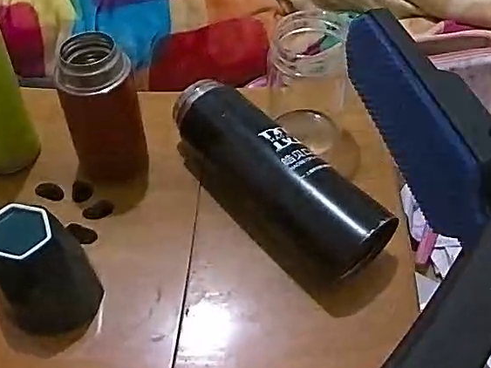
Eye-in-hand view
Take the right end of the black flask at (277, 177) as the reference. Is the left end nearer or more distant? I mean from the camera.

More distant.

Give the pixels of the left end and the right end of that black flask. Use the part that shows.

(184, 90) and (372, 259)

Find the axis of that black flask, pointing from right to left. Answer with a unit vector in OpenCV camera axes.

(-0.60, -0.63, 0.50)

